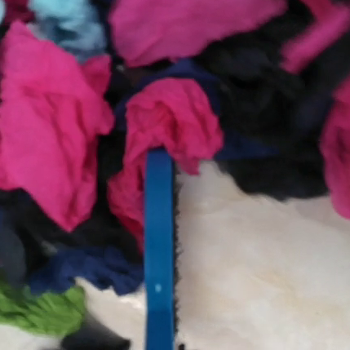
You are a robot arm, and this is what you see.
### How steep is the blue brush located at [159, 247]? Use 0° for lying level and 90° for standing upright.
1 degree

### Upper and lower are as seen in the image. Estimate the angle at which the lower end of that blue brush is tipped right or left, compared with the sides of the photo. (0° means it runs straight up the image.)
1 degree right

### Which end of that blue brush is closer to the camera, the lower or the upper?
upper

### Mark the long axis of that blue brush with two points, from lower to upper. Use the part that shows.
[160, 349] and [158, 148]

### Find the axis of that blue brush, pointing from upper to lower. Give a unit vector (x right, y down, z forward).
[0.00, 0.98, 0.19]

